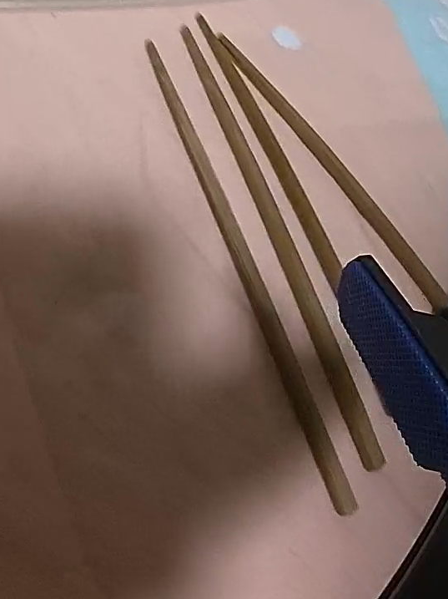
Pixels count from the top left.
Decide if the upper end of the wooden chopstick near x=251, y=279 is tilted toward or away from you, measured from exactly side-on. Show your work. Ends: upper x=145, y=42; lower x=348, y=514
Axis, lower to upper (right, down, forward): (-0.35, -0.89, 0.29)
Result: away from me
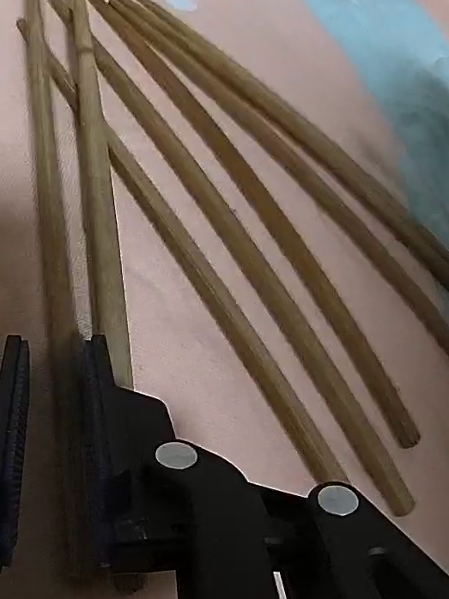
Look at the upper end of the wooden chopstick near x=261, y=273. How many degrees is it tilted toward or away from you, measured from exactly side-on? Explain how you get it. Ends: upper x=91, y=44; lower x=404, y=514
Axis, lower to upper (right, down, forward): (-0.54, -0.83, 0.15)
Result: away from me by 12 degrees
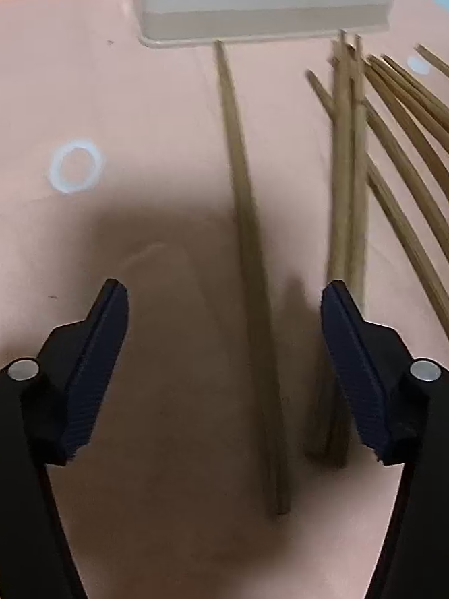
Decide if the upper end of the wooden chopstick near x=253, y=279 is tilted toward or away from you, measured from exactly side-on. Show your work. Ends: upper x=221, y=41; lower x=281, y=514
Axis, lower to upper (right, down, forward): (-0.08, -0.93, 0.37)
Result: away from me
